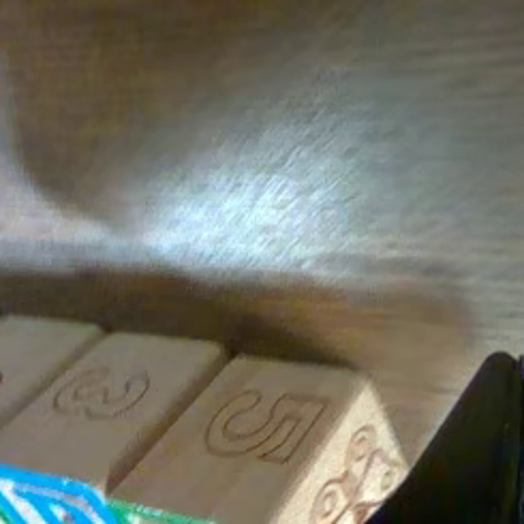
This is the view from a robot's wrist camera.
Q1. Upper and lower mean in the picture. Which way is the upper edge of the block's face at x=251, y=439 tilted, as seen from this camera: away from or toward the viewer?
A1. Away

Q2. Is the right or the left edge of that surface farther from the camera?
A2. Left

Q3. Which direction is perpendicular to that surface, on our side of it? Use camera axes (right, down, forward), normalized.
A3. (-0.35, -0.76, -0.54)

